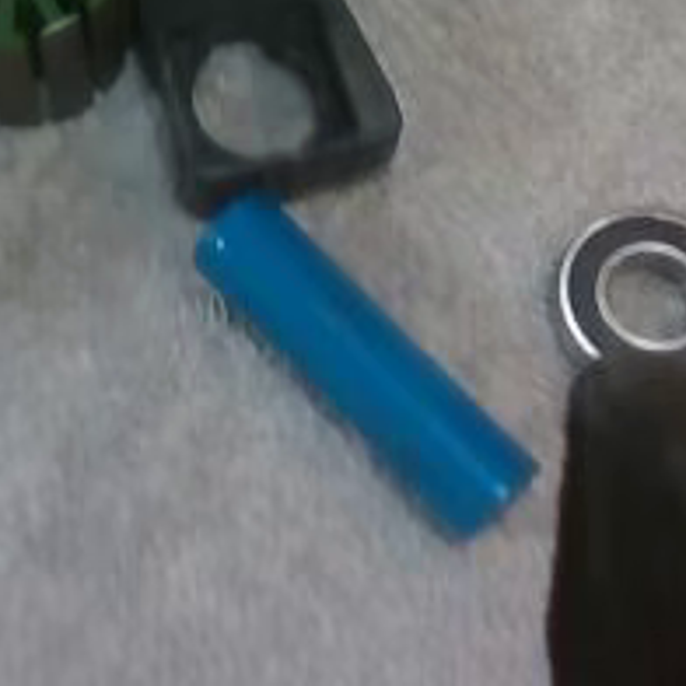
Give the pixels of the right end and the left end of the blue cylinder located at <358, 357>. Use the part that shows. <509, 506> and <216, 217>
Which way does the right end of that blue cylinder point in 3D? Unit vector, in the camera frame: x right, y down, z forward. (0.71, 0.70, -0.13)
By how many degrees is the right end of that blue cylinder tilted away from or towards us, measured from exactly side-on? 7° towards us.
